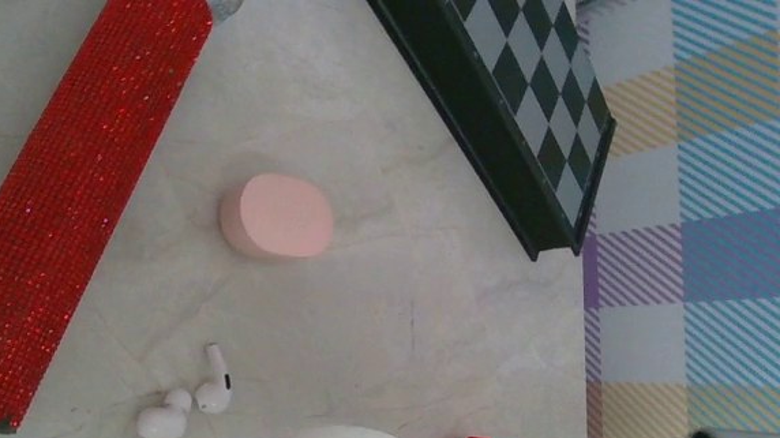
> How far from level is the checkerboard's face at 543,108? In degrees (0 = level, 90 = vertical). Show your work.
Normal (right, down, forward): x=0.75, y=-0.16, z=-0.64
Up: x=0.75, y=-0.17, z=-0.64
Result: 0°
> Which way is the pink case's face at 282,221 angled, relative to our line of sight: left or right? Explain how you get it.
Normal (right, down, forward): x=0.75, y=-0.18, z=-0.63
Result: right
